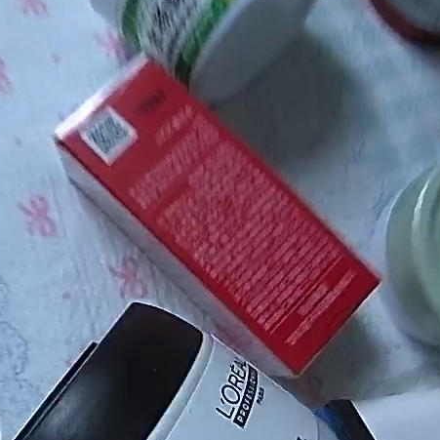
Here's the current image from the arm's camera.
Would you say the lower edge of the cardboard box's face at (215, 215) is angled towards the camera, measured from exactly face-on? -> Yes
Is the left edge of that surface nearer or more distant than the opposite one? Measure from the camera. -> Nearer
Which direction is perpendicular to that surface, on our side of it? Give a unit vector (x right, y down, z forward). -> (0.15, -0.24, -0.96)
